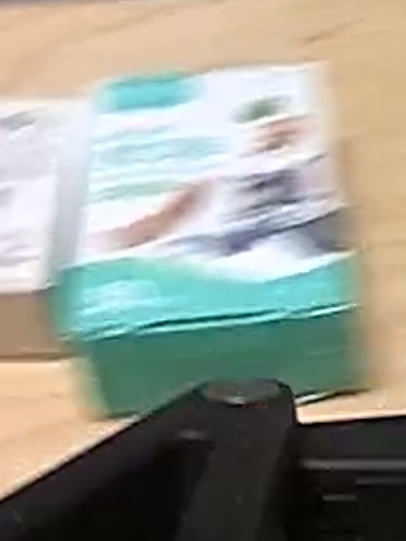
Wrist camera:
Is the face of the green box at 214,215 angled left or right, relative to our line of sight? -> left
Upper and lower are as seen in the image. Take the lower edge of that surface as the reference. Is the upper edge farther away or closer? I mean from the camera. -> farther away
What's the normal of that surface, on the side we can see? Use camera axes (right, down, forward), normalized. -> (-0.14, -0.71, -0.69)
